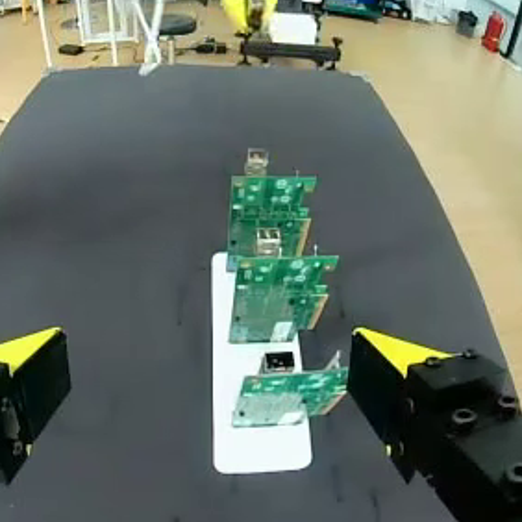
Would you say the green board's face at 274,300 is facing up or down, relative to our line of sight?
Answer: Down.
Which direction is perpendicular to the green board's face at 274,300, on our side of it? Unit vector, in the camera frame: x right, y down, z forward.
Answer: (0.06, 0.79, -0.61)
